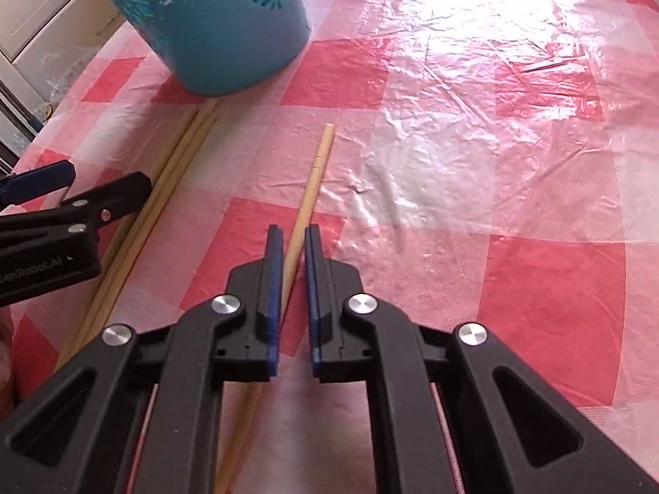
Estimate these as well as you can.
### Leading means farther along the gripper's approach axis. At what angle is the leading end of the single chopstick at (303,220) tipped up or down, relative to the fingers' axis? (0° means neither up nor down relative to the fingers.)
Up by 39 degrees.

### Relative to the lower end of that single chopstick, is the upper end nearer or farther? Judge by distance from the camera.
Farther.

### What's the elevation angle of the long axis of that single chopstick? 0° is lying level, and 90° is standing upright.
1 degree.

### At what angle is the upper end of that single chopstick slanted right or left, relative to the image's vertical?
Right by 15 degrees.

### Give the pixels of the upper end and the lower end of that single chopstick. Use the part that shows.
(329,123) and (276,316)

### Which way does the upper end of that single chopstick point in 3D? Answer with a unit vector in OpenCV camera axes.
(0.21, -0.91, 0.36)

